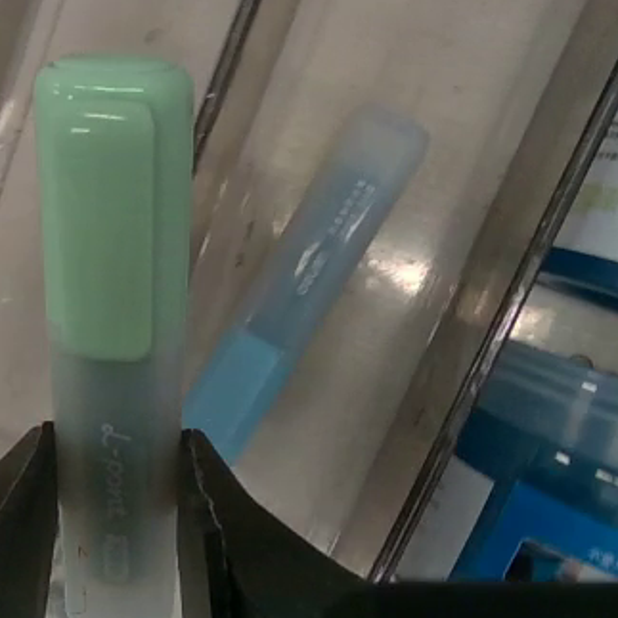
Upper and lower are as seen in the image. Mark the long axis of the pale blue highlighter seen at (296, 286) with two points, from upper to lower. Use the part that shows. (395, 112) and (203, 447)
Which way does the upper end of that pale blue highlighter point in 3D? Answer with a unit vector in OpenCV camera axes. x=0.48, y=-0.86, z=0.20
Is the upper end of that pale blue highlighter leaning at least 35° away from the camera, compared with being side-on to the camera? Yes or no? no
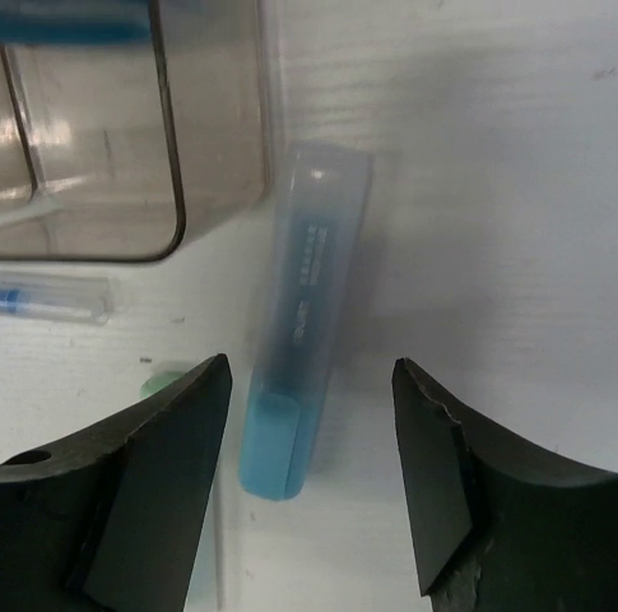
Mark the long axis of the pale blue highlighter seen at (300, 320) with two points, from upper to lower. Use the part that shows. (334, 146) and (265, 498)
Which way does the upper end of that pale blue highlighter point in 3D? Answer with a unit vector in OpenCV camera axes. x=0.19, y=-0.96, z=-0.22
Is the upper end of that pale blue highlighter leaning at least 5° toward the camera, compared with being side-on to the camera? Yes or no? yes
